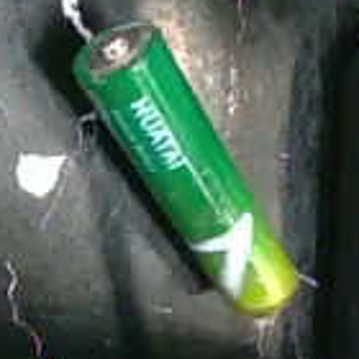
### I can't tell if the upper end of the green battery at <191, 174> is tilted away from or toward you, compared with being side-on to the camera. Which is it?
toward

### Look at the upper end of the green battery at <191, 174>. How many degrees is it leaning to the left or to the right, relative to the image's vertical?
32 degrees left

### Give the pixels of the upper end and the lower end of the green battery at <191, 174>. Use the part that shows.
<101, 32> and <277, 310>

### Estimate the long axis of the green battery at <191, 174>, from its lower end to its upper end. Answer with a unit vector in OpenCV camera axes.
x=-0.47, y=-0.74, z=-0.49

